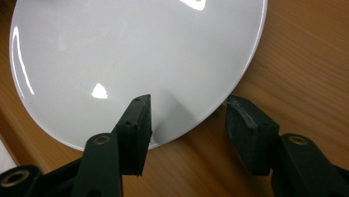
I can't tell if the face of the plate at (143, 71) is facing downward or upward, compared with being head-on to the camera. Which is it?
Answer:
Up
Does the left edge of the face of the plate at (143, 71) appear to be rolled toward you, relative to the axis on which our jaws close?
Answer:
No
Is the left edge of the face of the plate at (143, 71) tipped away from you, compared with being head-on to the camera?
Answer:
Yes
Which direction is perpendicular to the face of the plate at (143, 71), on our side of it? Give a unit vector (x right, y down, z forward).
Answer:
x=-0.31, y=-0.19, z=-0.93
